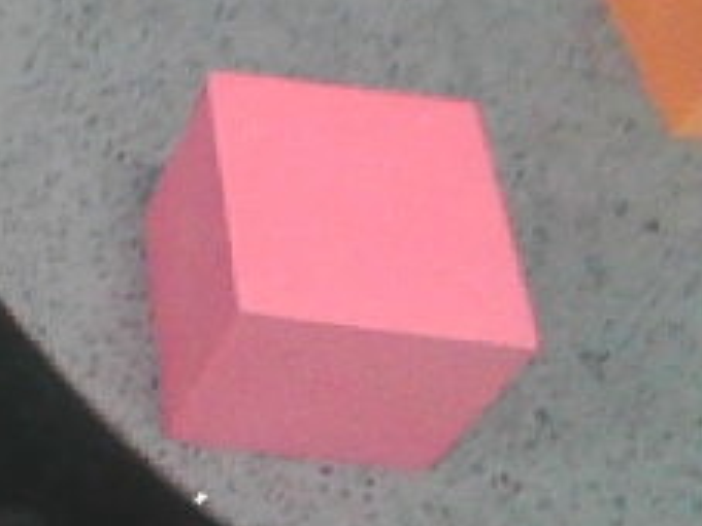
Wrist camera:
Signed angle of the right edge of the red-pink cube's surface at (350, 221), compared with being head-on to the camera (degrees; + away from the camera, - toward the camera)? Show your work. Normal (right, down, forward): x=0.34, y=-0.52, z=-0.79
Result: 23
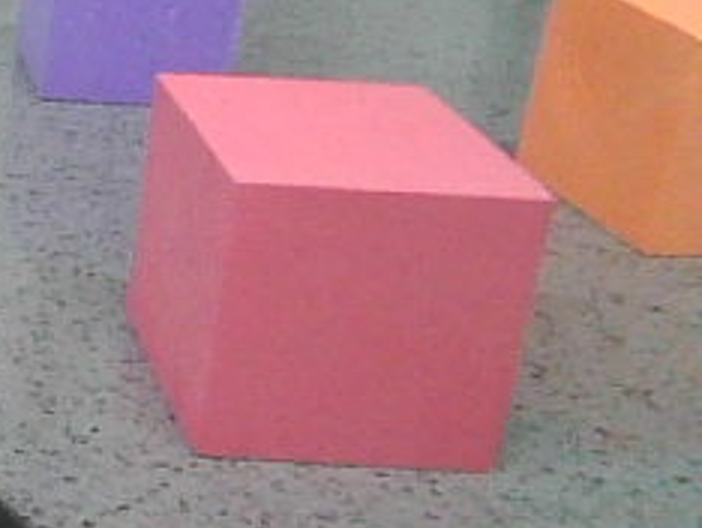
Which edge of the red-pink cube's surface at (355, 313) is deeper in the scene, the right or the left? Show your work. Normal (right, down, forward): x=0.30, y=0.45, z=-0.84
Result: Right.
